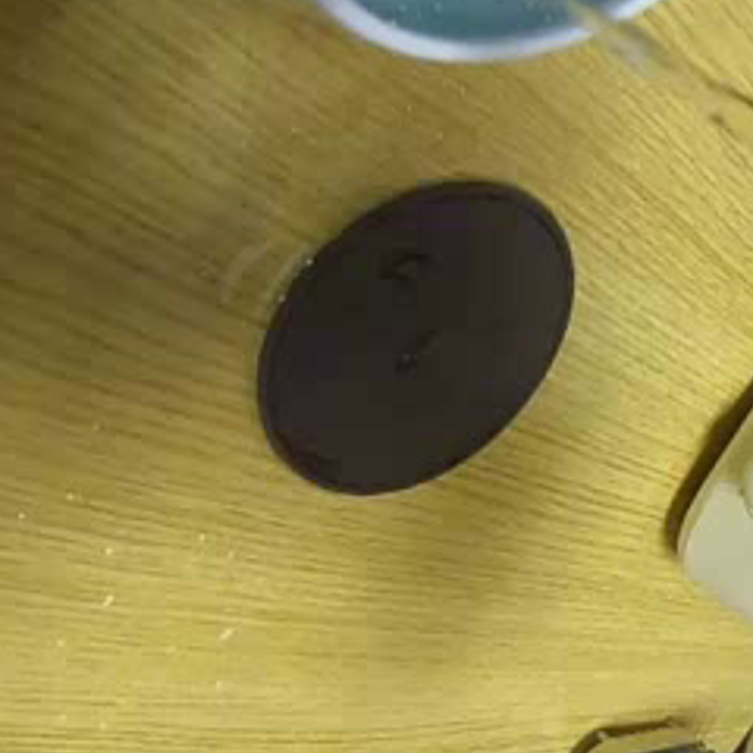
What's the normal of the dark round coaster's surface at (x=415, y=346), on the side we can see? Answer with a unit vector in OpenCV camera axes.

[0.45, 0.43, -0.78]

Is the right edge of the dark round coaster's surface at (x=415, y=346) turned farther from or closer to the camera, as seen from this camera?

Farther from the camera.

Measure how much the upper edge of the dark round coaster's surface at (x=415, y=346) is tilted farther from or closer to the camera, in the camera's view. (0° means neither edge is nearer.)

28 degrees closer to the camera.

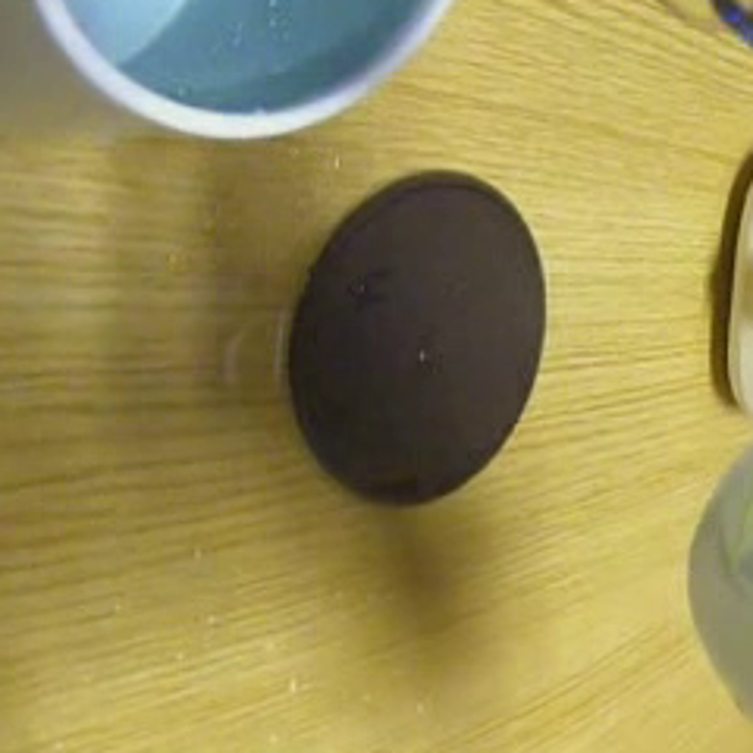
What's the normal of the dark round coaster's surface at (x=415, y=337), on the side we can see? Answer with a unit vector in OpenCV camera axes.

[0.62, 0.18, -0.77]

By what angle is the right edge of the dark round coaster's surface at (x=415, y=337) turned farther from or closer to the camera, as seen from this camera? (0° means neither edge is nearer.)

41 degrees farther from the camera.

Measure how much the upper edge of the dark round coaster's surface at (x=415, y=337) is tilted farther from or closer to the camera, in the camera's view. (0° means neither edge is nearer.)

12 degrees closer to the camera.

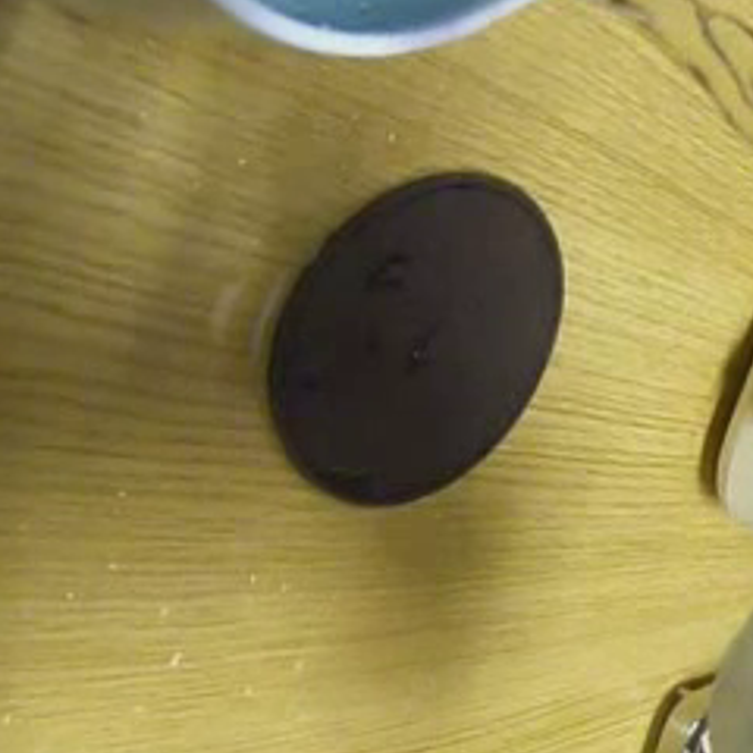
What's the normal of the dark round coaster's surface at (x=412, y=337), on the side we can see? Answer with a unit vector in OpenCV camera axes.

[0.55, 0.32, -0.77]

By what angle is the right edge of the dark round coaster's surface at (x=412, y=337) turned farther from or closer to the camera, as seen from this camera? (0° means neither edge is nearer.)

37 degrees farther from the camera.

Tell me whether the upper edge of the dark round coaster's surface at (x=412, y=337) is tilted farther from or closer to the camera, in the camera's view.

Closer to the camera.

